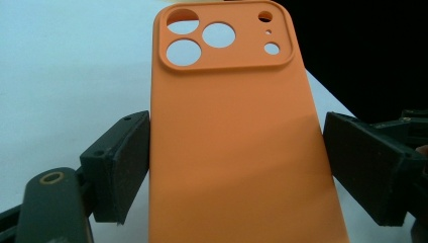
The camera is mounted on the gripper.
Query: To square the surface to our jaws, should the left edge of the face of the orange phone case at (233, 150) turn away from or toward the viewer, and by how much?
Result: turn it away from the viewer by 1 degree
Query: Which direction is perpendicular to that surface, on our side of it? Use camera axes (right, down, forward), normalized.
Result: [0.02, -0.23, -0.97]
